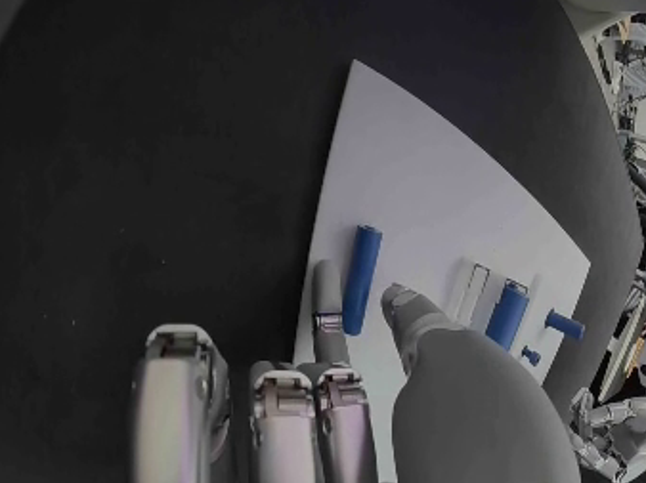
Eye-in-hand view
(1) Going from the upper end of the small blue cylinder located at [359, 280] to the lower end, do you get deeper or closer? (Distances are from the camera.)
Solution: deeper
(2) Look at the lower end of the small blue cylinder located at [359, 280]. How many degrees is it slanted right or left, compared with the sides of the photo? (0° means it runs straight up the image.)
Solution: left by 12 deg
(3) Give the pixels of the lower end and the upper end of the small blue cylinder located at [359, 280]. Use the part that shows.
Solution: [348, 334] and [371, 227]
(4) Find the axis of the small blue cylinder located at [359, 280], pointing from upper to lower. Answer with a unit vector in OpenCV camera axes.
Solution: [-0.21, 0.96, 0.16]
